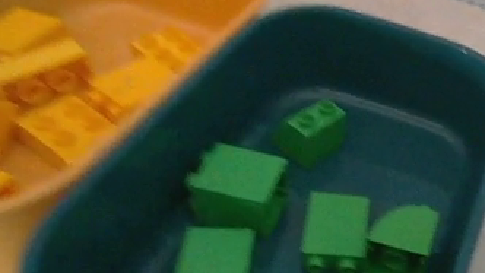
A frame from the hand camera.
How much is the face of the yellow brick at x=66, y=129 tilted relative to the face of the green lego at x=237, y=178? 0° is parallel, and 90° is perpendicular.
3 degrees
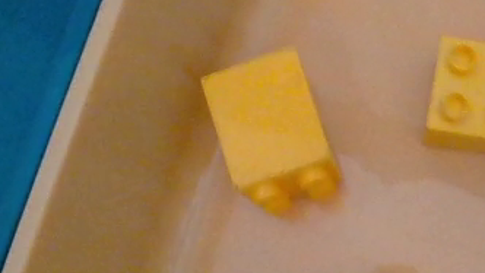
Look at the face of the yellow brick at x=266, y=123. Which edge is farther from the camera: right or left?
left
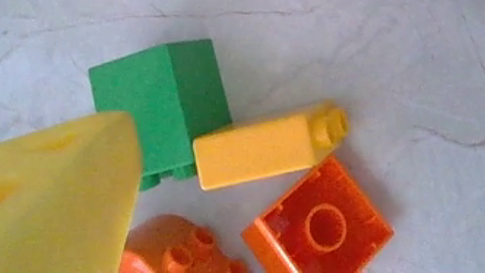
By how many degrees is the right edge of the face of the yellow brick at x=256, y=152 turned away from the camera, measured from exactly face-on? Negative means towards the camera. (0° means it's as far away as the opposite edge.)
-22
